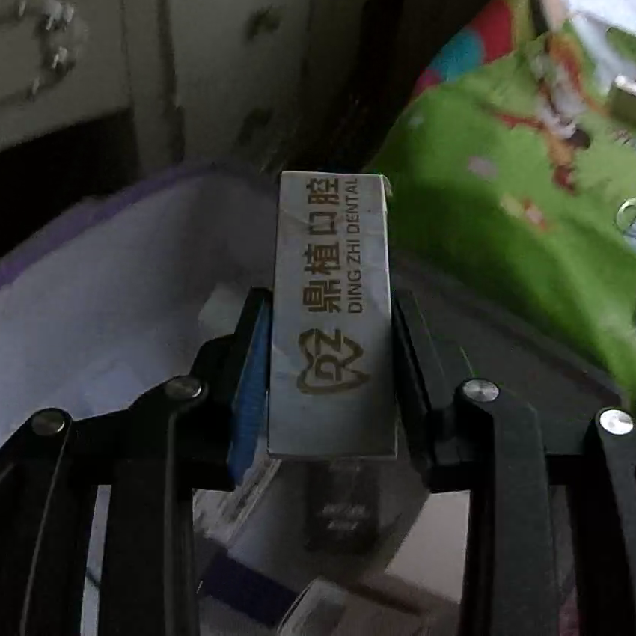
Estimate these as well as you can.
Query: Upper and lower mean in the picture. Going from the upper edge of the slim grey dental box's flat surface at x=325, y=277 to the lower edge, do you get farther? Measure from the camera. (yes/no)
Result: no
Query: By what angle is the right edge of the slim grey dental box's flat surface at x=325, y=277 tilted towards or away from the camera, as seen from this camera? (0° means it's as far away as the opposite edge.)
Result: 1 degree towards
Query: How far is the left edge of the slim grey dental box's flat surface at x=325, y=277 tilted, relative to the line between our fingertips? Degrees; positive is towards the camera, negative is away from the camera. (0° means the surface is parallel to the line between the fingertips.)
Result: -1
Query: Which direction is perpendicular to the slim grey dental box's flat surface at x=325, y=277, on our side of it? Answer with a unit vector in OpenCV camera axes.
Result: (-0.03, -0.30, -0.95)
